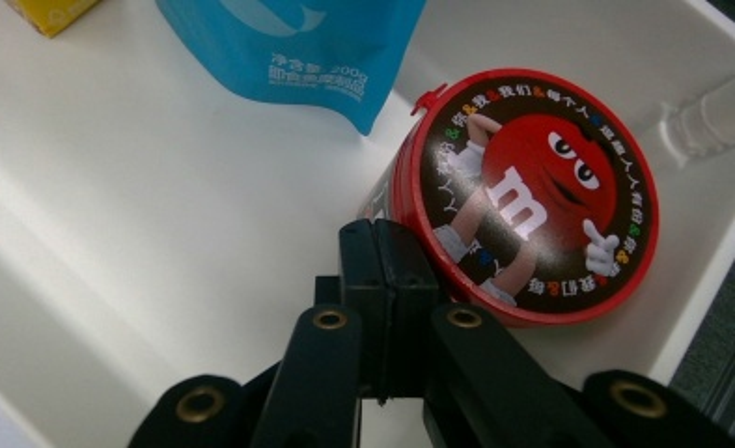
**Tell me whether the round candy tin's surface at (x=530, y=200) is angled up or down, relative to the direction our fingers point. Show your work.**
Normal (right, down, forward): [0.08, -0.21, -0.97]
Fingers: [-0.07, -0.31, 0.95]
Result: Up

